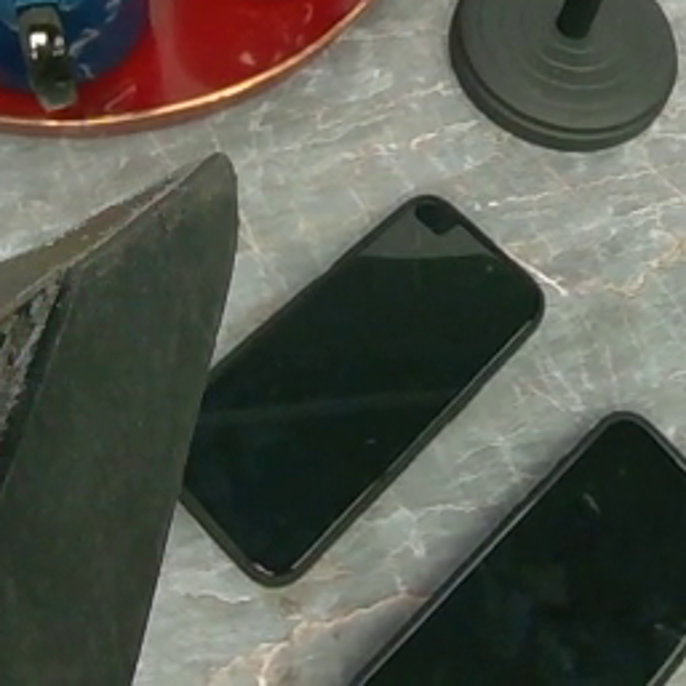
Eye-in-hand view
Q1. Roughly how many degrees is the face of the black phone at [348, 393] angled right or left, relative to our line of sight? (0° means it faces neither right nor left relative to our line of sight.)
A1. Right by 5 degrees.

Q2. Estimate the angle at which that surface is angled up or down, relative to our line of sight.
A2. Up by 17 degrees.

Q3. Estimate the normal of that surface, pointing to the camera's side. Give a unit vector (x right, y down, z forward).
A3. [0.08, -0.32, -0.94]

